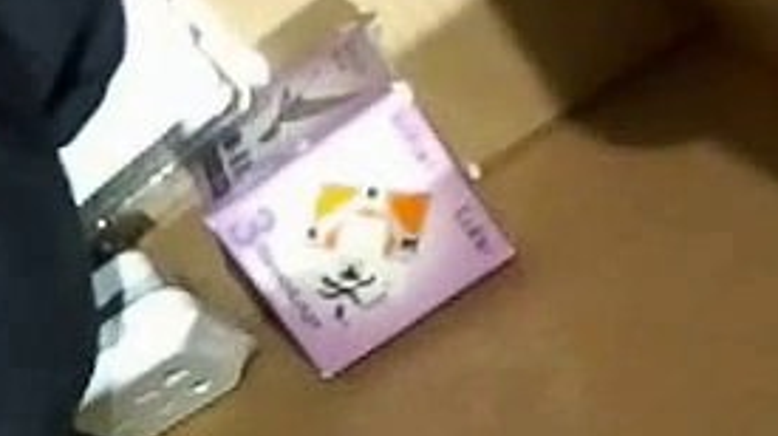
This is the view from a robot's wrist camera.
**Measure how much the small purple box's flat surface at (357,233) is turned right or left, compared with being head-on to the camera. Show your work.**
Normal (right, down, forward): [0.22, 0.34, -0.91]
Result: Right by 13 deg

